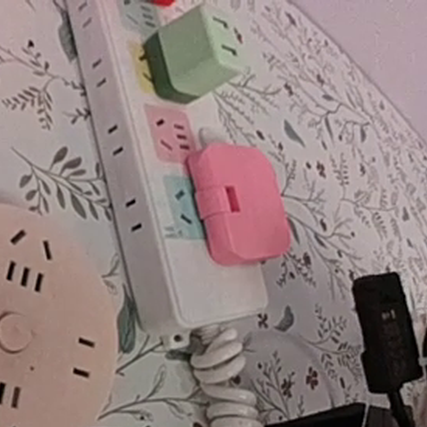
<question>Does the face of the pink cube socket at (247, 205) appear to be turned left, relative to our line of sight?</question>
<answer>no</answer>
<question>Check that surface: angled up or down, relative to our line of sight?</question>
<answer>up</answer>
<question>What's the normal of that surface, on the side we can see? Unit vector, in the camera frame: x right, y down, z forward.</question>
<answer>[0.66, -0.29, -0.69]</answer>
